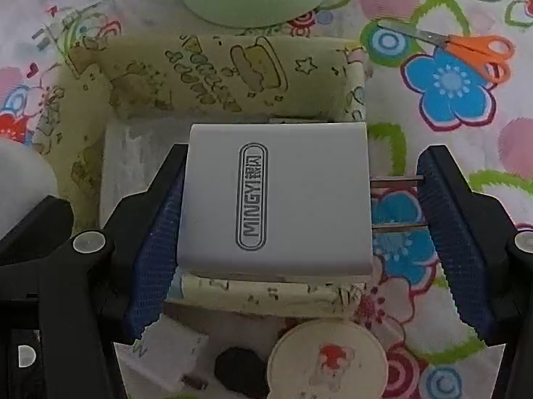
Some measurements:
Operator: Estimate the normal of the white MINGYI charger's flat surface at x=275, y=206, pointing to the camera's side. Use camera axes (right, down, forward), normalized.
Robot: [-0.16, -0.27, -0.95]
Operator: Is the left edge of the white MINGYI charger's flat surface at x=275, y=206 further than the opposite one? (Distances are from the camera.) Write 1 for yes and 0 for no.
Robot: 1
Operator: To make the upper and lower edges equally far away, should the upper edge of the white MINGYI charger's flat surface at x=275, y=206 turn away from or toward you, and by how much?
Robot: Turn it toward me by 15°.
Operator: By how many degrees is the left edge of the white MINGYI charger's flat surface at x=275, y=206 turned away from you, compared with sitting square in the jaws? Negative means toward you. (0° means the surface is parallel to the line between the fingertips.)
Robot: 5
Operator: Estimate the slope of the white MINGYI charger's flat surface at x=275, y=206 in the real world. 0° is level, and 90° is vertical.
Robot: 4°.
